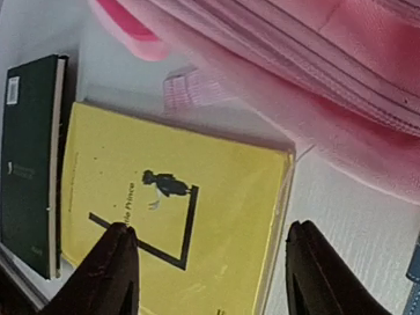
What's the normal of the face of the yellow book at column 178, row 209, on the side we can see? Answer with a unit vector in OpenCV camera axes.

x=-0.61, y=0.00, z=-0.80

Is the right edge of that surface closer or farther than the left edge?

closer

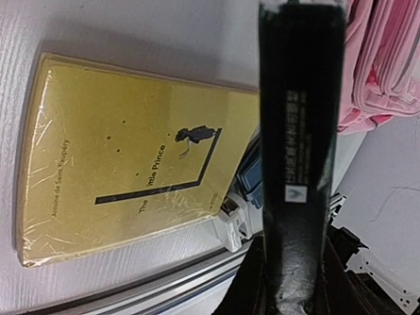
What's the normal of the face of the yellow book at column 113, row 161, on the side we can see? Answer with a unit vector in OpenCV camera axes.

x=0.67, y=0.51, z=-0.54

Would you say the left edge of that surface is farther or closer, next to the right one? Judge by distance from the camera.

closer

